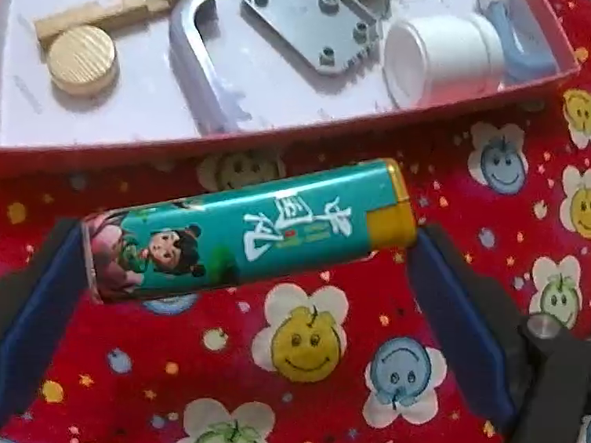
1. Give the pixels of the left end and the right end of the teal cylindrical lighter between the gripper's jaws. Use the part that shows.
(86, 263) and (410, 202)
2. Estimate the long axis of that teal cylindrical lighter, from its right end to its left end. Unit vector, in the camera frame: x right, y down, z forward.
(-0.97, 0.20, -0.14)
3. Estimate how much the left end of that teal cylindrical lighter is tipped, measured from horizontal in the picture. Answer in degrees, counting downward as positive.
11
